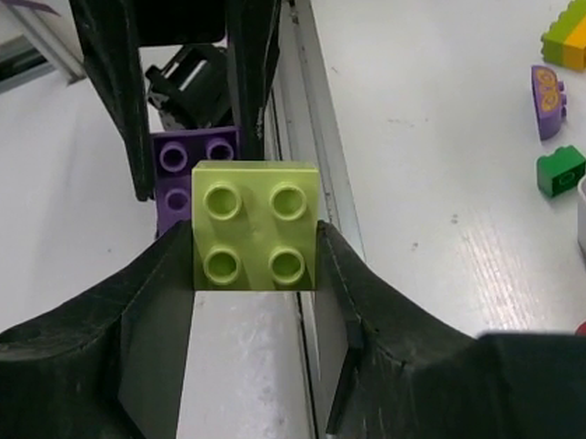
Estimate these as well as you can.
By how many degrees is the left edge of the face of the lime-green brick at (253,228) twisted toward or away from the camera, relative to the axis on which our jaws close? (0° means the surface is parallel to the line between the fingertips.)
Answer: toward the camera by 1°
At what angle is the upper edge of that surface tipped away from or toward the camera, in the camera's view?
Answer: toward the camera by 13°
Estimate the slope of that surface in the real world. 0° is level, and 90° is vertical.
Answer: 48°
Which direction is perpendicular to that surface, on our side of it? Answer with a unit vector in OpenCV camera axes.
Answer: (0.03, 0.20, -0.98)
